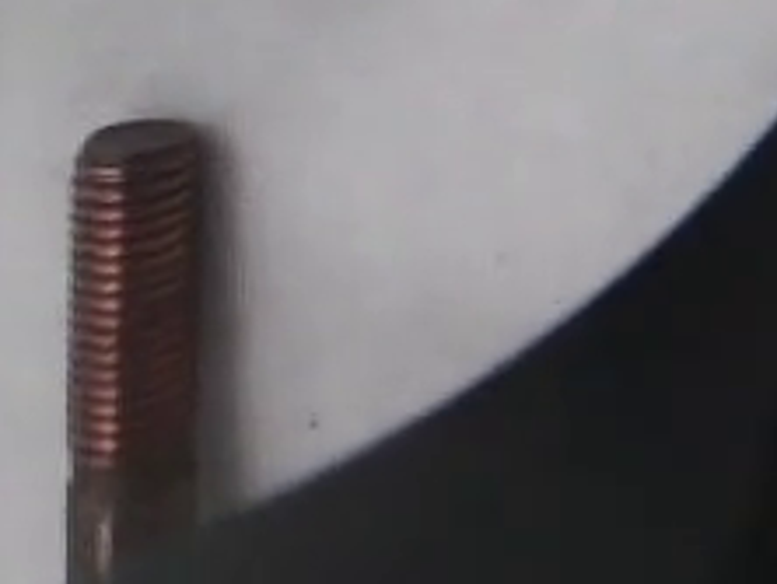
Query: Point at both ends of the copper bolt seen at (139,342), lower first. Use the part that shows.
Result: (132,577) and (148,120)
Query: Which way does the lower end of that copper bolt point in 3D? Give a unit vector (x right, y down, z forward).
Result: (0.00, 0.89, 0.46)
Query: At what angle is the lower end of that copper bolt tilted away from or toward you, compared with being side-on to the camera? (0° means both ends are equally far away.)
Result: Away by 28 degrees.
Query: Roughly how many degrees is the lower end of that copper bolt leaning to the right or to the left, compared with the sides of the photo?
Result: Left by 2 degrees.
